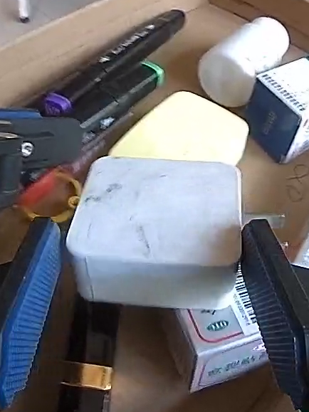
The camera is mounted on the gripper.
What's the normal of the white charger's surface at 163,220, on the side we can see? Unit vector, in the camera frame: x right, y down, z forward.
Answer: (0.00, -0.67, -0.74)
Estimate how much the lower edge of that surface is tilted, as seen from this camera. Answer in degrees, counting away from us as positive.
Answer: -40
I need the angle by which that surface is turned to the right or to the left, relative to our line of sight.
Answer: 1 degree right
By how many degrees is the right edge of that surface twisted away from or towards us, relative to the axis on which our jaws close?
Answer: 1 degree towards
